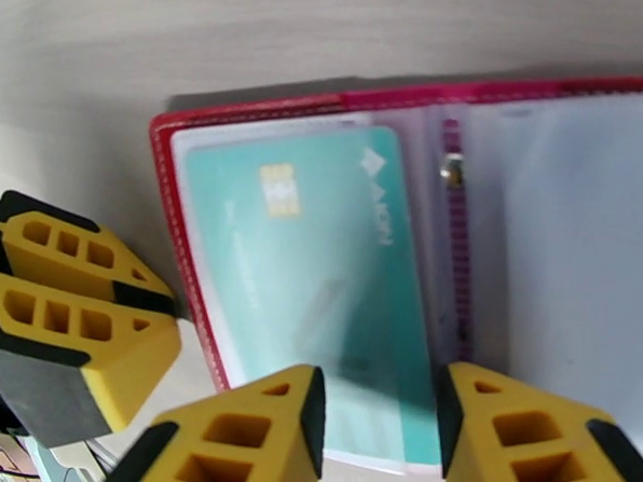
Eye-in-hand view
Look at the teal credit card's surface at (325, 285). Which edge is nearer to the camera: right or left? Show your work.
Normal (right, down, forward): x=-0.46, y=0.36, z=-0.81
Result: Right.
